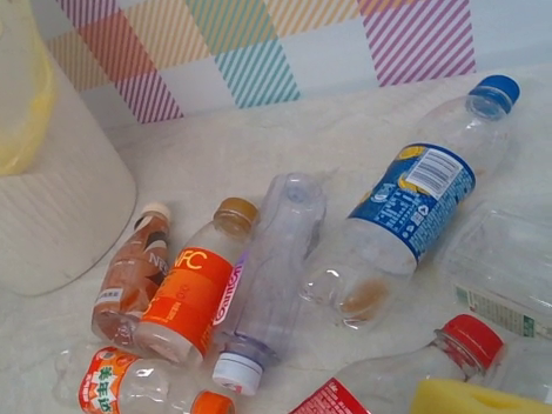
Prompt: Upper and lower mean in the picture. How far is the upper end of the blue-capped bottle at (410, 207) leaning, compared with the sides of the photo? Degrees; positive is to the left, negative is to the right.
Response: -37

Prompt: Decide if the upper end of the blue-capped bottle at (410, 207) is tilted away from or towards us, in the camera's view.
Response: away

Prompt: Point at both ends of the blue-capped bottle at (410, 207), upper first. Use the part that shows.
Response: (508, 78) and (328, 315)

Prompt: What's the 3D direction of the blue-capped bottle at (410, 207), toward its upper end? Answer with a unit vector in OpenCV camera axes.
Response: (0.59, -0.73, 0.34)

